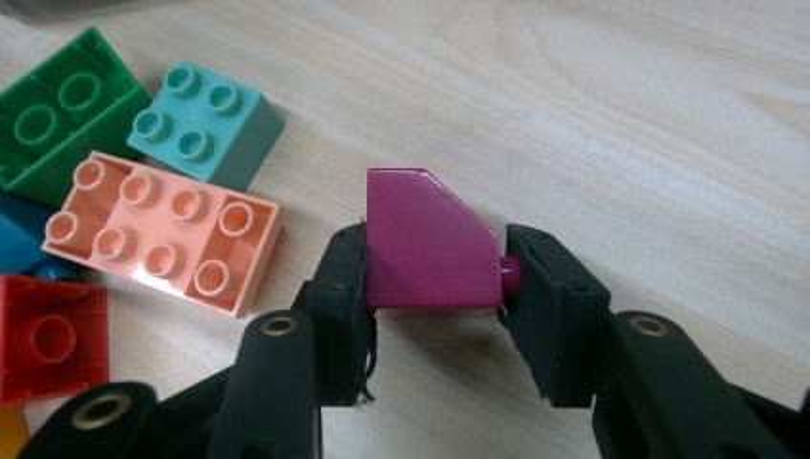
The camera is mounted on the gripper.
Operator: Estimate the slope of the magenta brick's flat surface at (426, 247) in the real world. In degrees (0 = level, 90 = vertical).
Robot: 4 deg
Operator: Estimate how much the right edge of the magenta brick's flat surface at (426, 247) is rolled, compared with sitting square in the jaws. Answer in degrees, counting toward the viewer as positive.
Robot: 3
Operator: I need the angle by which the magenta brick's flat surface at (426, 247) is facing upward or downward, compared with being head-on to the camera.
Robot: 13 deg upward
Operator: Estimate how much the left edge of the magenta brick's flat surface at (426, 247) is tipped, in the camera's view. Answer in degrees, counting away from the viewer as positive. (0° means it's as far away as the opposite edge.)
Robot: 0
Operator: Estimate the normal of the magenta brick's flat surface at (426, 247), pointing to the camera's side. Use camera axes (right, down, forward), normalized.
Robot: x=-0.05, y=-0.27, z=-0.96
